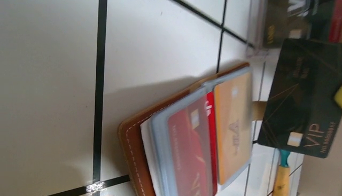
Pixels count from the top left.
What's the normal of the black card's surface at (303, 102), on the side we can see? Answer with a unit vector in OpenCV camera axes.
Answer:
[-0.35, 0.03, -0.94]
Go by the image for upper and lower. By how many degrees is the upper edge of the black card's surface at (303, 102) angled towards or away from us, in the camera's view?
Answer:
3 degrees towards us.
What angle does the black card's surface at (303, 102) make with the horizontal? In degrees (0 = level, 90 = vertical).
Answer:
68 degrees.
